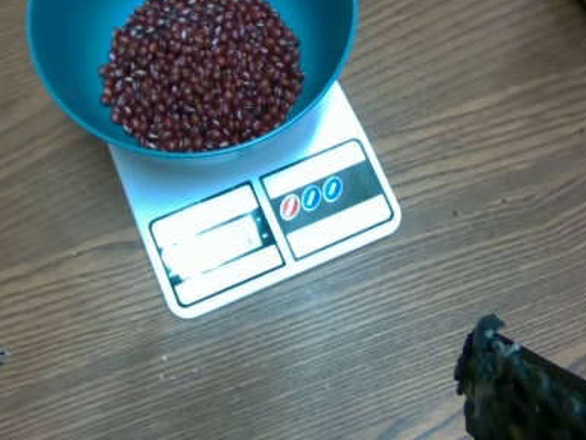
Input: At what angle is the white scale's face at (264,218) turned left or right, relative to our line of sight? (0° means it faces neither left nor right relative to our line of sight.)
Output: right by 4 degrees
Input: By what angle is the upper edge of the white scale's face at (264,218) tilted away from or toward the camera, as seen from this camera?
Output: away from the camera by 6 degrees
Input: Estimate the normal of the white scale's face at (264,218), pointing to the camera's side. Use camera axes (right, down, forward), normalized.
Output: (0.13, -0.10, -0.99)
